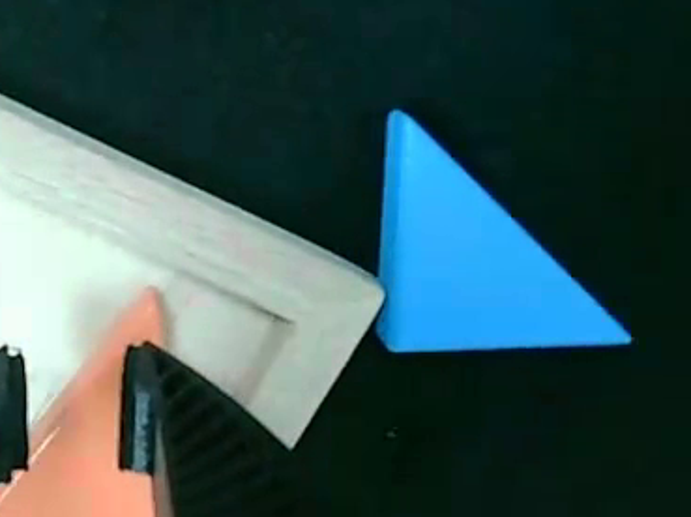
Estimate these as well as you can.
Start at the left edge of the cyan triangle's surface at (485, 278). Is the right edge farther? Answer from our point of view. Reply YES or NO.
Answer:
YES
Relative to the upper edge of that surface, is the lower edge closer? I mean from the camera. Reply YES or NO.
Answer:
NO
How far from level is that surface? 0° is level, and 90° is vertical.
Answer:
3°.
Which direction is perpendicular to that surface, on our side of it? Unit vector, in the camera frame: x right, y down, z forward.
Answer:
(0.20, 0.33, -0.92)
